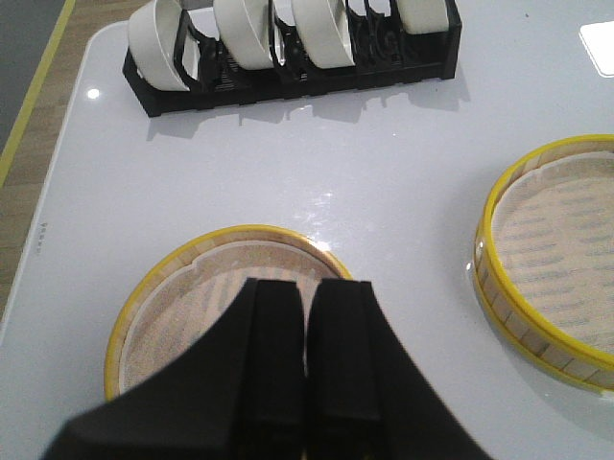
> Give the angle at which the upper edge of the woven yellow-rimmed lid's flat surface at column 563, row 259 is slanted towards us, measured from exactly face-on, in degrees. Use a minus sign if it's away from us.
-28
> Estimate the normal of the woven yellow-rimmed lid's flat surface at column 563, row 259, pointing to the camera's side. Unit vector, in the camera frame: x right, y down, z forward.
[-0.15, -0.50, -0.85]
